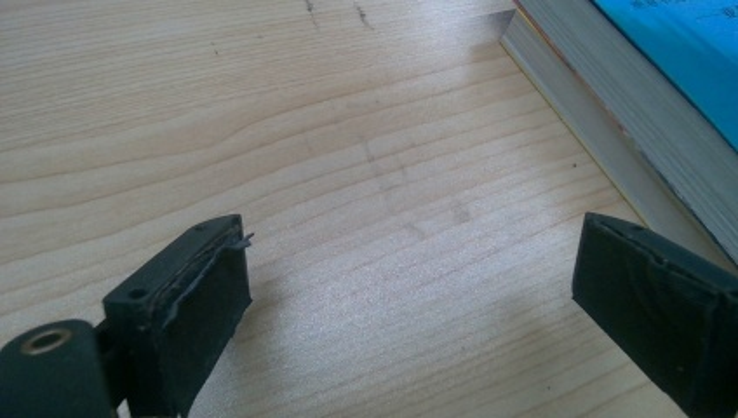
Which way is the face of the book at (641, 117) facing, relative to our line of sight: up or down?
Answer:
Down
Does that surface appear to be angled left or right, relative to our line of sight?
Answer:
Left
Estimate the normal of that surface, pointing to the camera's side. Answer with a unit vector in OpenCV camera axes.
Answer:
x=-0.93, y=0.28, z=-0.25
